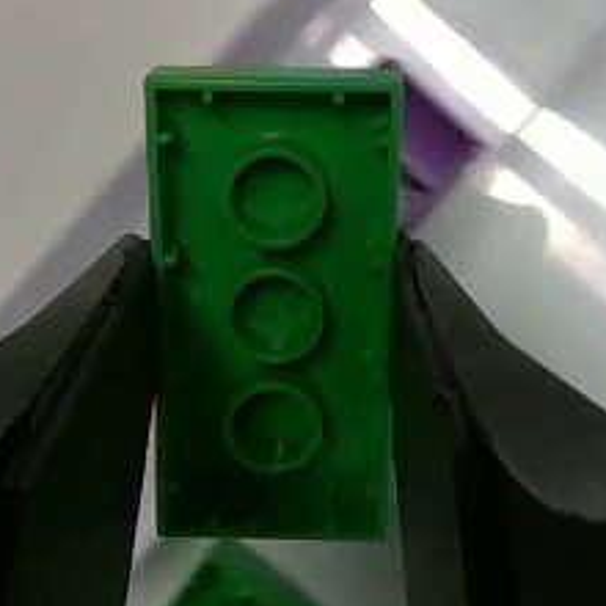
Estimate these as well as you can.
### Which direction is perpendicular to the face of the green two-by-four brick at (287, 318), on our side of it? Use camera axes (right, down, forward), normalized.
[0.07, 0.27, -0.96]

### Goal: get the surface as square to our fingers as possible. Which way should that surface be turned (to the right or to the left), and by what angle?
Turn it left by 7°

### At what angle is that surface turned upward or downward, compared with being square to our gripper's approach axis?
Up by 44°

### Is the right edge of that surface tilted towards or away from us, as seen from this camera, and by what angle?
Away by 3°

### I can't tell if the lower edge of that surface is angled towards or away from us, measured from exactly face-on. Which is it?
Away

